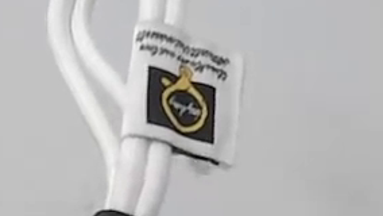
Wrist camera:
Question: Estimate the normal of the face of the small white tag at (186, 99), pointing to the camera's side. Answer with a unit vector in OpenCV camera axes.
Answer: (0.39, -0.22, -0.89)

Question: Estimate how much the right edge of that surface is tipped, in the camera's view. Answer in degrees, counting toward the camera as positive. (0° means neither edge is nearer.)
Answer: -23

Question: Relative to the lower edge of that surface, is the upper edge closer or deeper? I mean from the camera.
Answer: deeper

